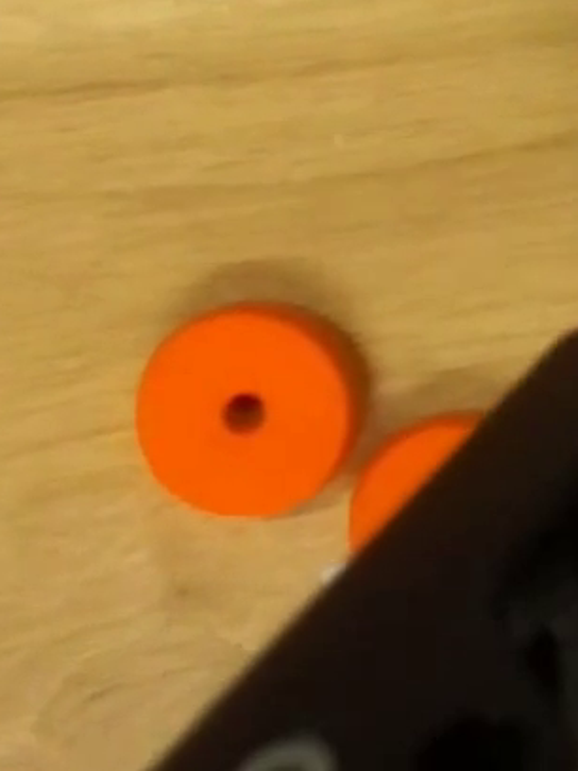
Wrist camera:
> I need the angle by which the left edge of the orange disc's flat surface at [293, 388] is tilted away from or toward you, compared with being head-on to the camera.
away from me by 14 degrees
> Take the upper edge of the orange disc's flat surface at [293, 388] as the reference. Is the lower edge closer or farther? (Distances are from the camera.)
farther
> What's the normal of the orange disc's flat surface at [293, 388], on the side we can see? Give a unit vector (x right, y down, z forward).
x=-0.24, y=0.28, z=-0.93
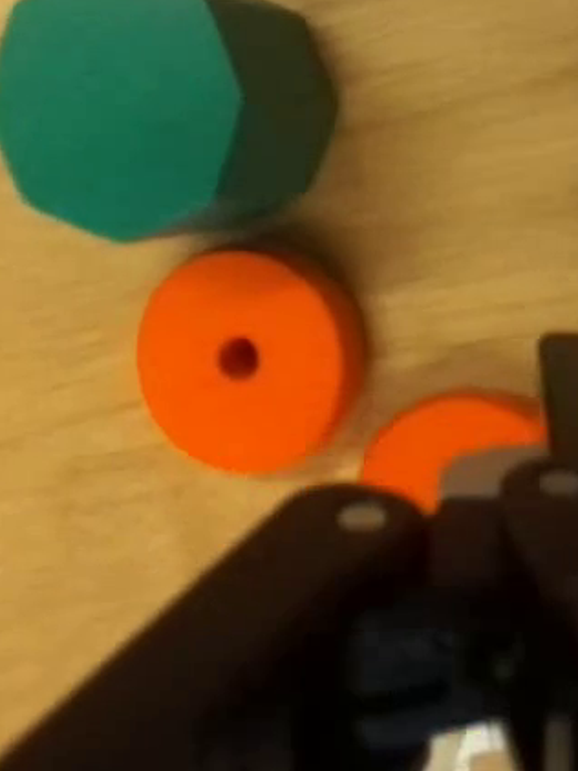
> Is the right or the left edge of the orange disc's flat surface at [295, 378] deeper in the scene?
the left edge
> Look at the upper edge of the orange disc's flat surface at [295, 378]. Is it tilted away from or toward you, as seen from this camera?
toward me
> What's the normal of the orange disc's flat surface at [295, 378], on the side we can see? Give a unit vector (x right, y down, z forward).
x=-0.37, y=0.18, z=-0.91
